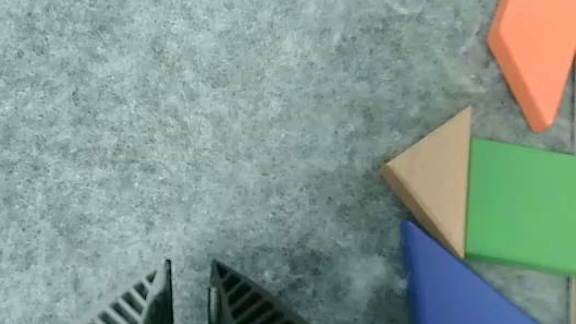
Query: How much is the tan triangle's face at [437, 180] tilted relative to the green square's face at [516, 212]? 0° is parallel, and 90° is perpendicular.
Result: 1°
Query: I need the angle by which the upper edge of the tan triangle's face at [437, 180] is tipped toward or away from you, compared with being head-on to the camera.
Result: 18° away
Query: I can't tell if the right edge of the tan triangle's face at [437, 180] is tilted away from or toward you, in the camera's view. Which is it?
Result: Away
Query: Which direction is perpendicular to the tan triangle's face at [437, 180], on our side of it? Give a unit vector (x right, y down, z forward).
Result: (0.11, -0.33, -0.94)
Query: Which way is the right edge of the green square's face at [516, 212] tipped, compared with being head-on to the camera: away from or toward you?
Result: Away
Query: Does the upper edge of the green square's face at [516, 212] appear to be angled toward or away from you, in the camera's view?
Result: Away
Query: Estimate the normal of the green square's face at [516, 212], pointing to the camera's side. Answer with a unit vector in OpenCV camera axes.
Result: (0.11, -0.31, -0.94)
